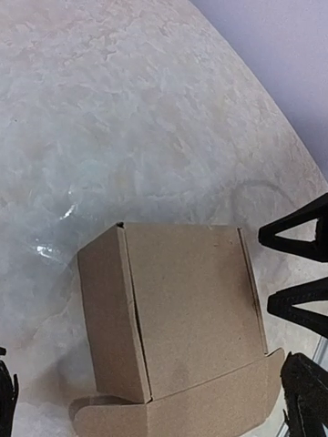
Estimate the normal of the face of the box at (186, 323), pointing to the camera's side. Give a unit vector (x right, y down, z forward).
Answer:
x=0.55, y=-0.33, z=-0.77
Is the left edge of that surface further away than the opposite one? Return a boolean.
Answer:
false
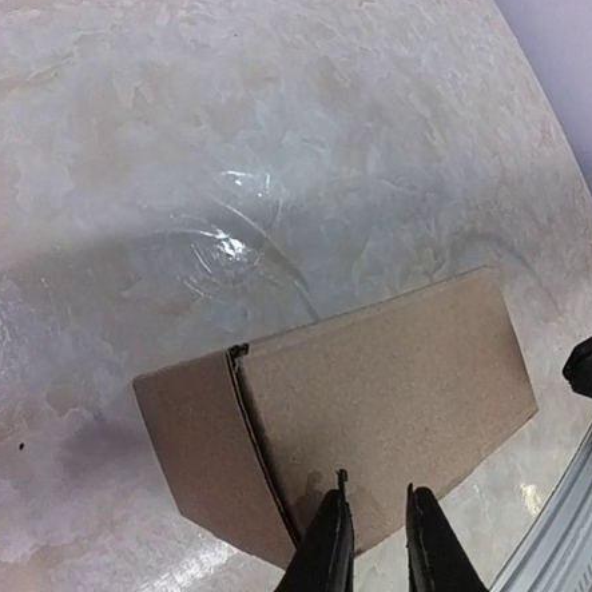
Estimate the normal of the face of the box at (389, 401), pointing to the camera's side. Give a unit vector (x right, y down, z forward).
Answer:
x=0.50, y=-0.22, z=-0.84
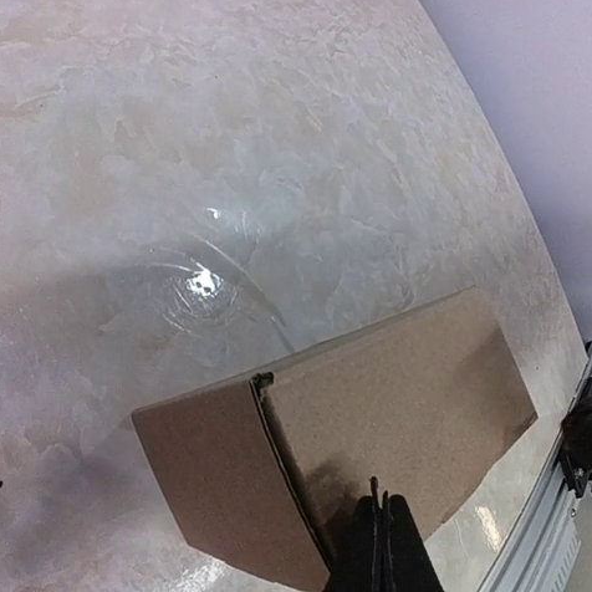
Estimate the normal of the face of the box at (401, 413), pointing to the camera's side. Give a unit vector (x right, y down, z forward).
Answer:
x=0.56, y=-0.32, z=-0.77
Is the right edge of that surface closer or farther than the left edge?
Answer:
farther
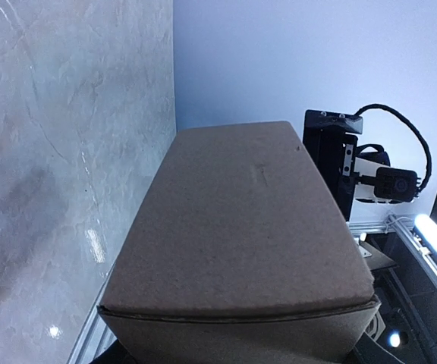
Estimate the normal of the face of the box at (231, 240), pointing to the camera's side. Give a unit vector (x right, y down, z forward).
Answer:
x=-0.08, y=-0.85, z=-0.52
